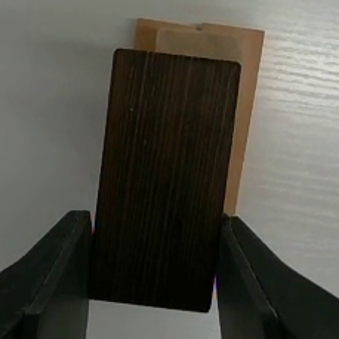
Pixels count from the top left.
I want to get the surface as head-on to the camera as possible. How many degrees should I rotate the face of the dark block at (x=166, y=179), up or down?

turn it 9° up

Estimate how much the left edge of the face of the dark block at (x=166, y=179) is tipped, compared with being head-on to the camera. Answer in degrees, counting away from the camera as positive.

3

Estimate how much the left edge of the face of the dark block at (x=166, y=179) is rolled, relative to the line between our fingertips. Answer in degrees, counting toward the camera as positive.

-4

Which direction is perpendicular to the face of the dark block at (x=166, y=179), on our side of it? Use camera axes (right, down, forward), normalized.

x=-0.04, y=0.14, z=-0.99

